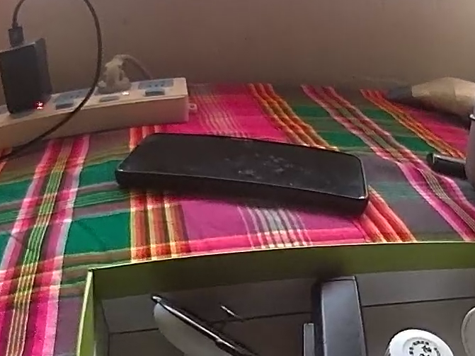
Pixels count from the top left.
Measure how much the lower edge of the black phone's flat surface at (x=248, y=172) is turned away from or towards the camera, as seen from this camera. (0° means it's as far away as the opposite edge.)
64° towards
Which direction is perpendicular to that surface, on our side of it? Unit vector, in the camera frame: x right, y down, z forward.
(0.04, -0.89, -0.45)
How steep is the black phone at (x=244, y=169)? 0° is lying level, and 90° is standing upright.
1°
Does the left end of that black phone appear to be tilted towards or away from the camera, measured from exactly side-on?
Away
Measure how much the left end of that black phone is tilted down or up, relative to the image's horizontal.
8° up
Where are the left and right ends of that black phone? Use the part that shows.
(x=117, y=158) and (x=370, y=191)
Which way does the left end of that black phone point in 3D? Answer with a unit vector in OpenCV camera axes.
(-0.97, -0.14, 0.18)
